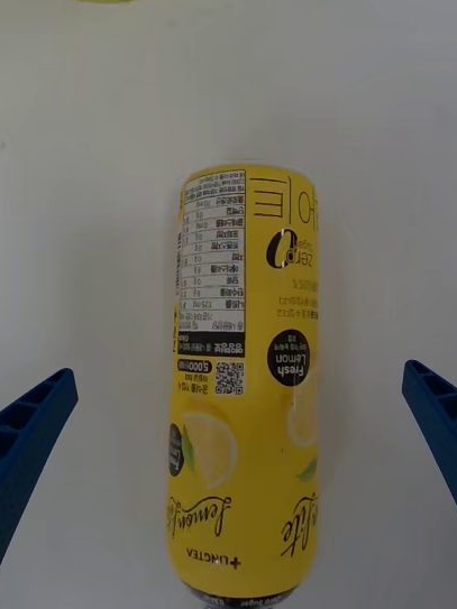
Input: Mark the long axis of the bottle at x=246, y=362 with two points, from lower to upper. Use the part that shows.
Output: x=243, y=607 and x=249, y=165
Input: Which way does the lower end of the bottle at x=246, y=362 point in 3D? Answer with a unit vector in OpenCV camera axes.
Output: x=-0.02, y=1.00, z=-0.04
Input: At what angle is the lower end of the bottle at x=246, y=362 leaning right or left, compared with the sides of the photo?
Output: Left by 1 deg
